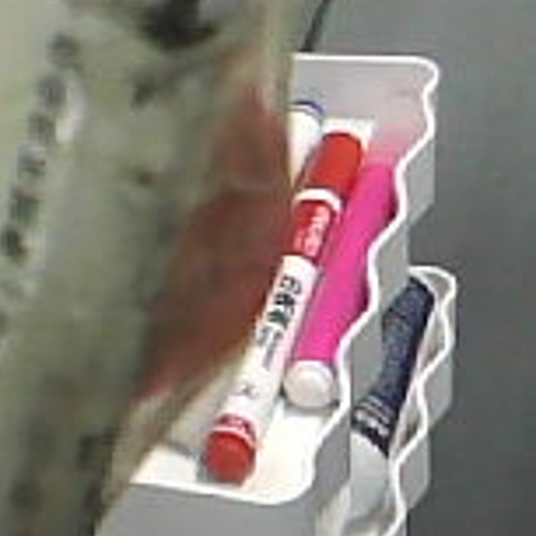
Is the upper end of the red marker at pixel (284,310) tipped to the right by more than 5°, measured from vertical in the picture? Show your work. Ends: upper (347,133); lower (222,481)
Result: Yes
